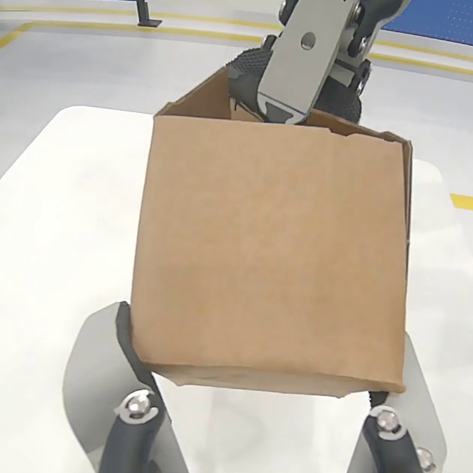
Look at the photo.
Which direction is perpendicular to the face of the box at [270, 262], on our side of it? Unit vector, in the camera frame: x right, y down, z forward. (-0.08, -0.37, -0.92)
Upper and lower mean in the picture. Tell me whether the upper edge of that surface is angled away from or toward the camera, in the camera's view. away from the camera
